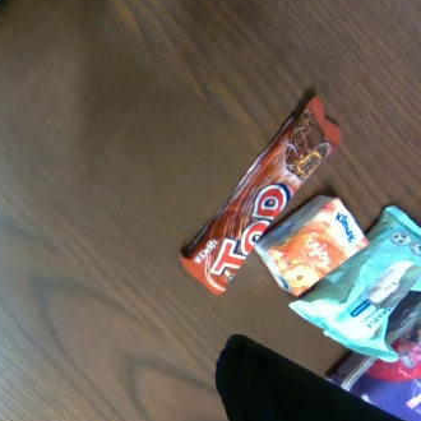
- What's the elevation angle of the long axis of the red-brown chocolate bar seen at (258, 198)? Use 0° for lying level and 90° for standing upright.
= 2°
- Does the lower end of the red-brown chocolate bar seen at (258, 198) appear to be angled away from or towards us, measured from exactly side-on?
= Towards
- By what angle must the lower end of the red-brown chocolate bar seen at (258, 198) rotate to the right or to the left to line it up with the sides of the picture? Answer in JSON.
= {"turn": "right", "degrees": 38}
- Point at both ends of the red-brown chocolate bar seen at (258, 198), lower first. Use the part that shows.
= (195, 280) and (331, 104)
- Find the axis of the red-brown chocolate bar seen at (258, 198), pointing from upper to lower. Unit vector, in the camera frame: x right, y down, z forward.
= x=-0.56, y=0.80, z=-0.20
